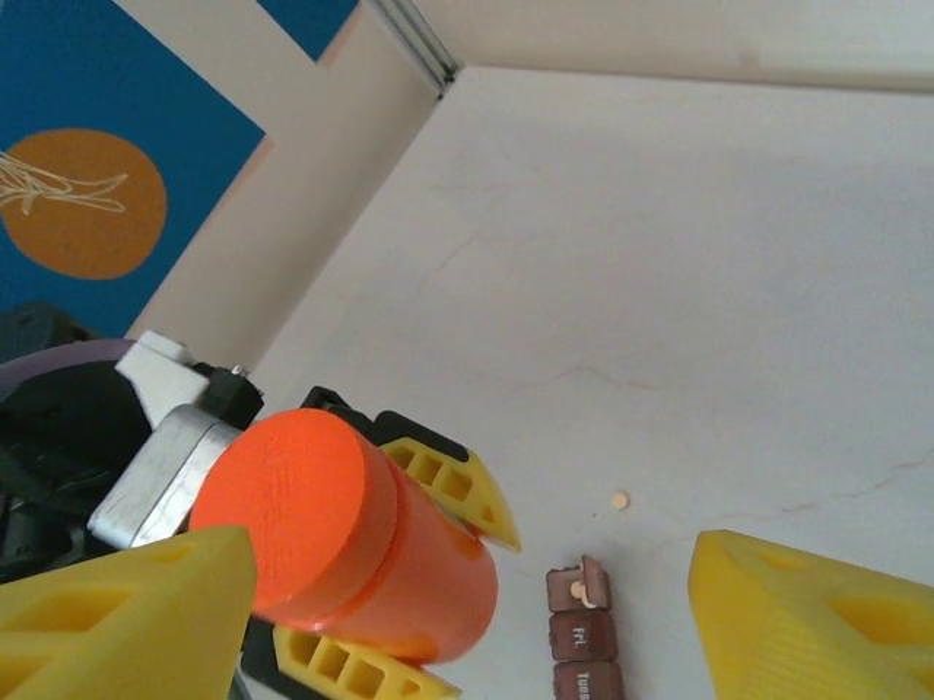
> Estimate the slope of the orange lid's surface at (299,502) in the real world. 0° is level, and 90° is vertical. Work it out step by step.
Normal (right, down, forward): (-0.18, -0.52, -0.83)
Up: (-0.53, -0.41, -0.74)
Result: 22°
